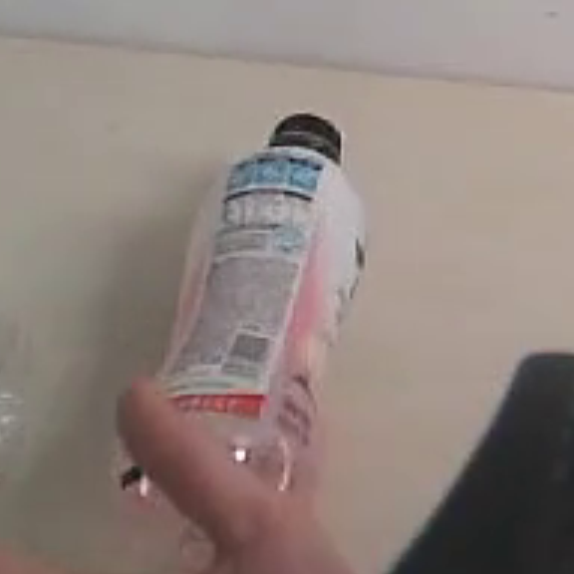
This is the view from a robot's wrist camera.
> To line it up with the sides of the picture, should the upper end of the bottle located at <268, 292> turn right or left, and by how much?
Turn it 13° left
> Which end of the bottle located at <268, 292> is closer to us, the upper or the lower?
The lower end
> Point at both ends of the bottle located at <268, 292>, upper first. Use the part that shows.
<308, 114> and <226, 480>
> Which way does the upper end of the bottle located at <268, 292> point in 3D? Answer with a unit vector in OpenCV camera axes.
[0.13, -0.69, 0.71]
